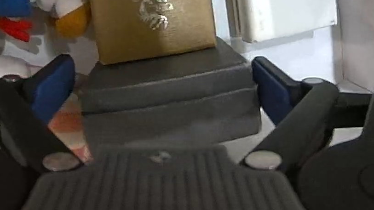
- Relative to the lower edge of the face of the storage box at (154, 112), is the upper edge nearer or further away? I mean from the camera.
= Nearer
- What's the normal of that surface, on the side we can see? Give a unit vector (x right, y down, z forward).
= x=0.15, y=0.15, z=-0.98
